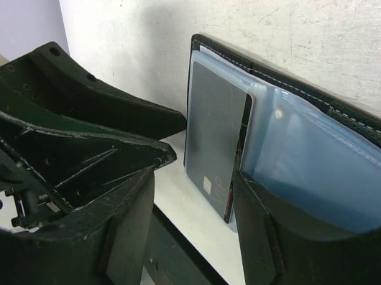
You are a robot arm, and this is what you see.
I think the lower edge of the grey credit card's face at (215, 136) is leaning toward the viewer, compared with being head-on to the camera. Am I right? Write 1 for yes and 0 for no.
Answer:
0
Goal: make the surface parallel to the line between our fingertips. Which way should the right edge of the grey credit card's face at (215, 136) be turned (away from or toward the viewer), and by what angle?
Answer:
Turn it 59° away from the viewer.
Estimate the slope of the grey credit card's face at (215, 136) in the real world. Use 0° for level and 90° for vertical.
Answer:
1°.
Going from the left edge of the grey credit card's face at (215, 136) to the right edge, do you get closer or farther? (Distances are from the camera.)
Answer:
Closer.
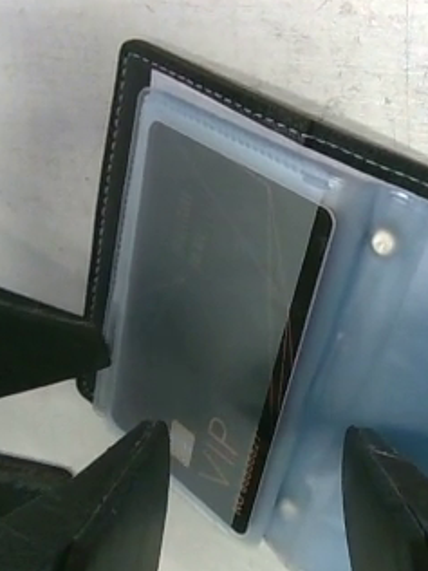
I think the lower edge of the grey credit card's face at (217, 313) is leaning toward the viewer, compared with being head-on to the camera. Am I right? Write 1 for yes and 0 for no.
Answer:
0
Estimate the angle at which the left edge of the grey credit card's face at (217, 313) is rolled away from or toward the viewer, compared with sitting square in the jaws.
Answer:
39° away.
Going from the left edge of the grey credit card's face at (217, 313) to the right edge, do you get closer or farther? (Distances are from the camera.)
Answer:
Closer.
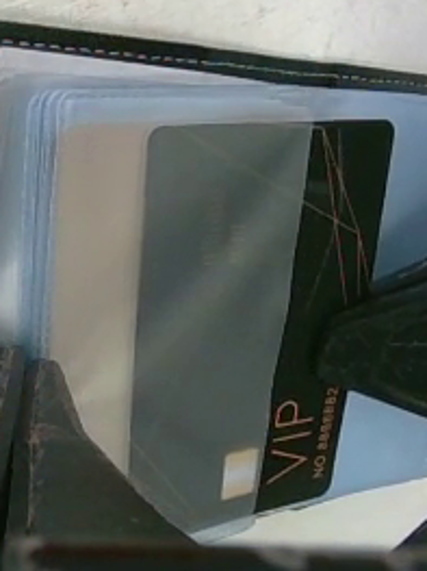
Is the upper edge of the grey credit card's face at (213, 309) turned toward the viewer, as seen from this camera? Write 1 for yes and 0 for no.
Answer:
1
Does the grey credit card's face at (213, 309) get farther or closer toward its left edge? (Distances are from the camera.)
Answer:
Closer.
